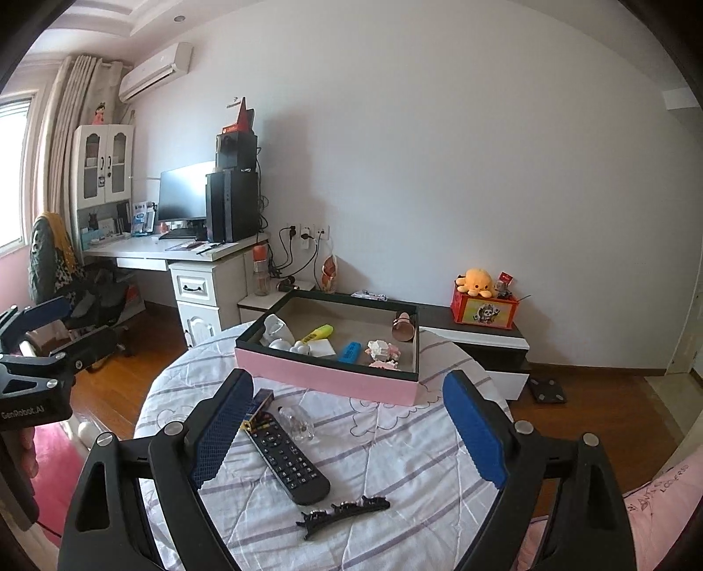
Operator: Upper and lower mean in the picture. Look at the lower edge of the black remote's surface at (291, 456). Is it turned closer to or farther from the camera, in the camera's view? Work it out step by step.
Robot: Normal (right, down, forward): (0.05, -0.96, -0.29)
Result: closer to the camera
